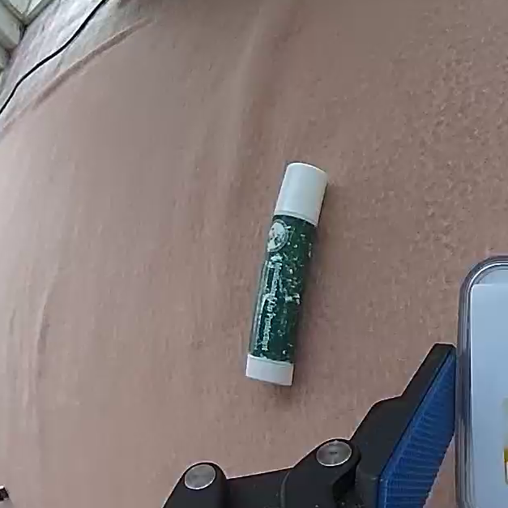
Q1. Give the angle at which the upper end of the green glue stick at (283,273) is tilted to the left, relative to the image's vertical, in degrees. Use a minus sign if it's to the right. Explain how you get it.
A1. Ends: upper (307,164); lower (270,384)
Result: -10

